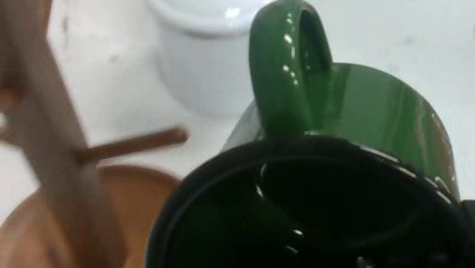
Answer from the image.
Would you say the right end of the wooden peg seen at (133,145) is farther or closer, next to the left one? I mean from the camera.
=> closer
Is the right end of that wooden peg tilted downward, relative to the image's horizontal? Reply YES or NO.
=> NO
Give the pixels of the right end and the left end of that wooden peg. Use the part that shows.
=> (187,133) and (76,158)
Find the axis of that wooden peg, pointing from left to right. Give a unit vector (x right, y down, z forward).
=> [0.80, -0.18, -0.57]
